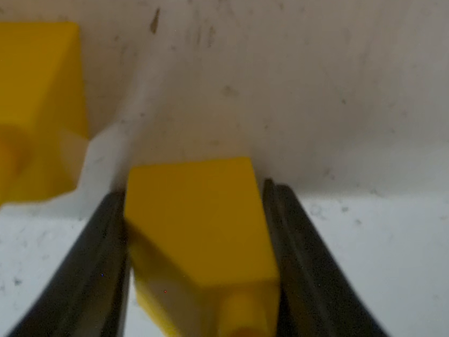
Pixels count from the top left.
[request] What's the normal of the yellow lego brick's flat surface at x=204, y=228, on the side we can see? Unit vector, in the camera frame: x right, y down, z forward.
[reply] [0.03, -0.65, -0.76]
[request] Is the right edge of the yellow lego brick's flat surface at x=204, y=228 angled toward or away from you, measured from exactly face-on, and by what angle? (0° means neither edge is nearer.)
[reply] 0°.
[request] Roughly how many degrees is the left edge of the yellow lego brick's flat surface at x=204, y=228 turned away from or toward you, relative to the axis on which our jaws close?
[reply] Away by 2°.
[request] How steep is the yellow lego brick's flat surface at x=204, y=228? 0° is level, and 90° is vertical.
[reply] 87°.
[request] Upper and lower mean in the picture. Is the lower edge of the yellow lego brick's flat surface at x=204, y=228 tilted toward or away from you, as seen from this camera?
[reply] Toward.
